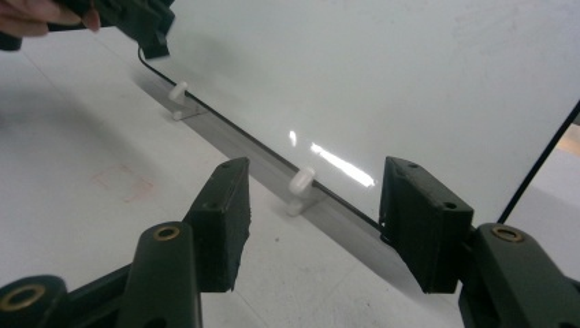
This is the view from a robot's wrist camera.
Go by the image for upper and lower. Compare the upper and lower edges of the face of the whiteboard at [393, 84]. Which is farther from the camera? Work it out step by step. Normal (right, down, forward): (-0.35, -0.34, -0.88)
Result: Upper
